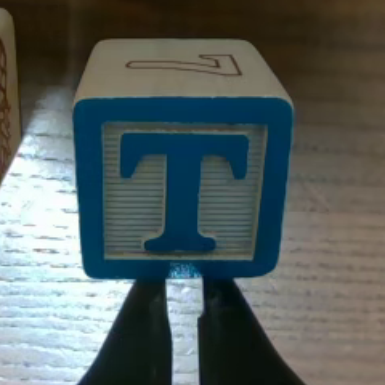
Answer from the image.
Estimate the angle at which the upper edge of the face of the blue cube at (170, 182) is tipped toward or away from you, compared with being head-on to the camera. 29° toward
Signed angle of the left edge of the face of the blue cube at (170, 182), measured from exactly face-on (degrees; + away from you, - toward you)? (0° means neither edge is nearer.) -2
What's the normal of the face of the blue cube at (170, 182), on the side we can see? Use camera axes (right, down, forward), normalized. (0.07, 0.50, -0.86)
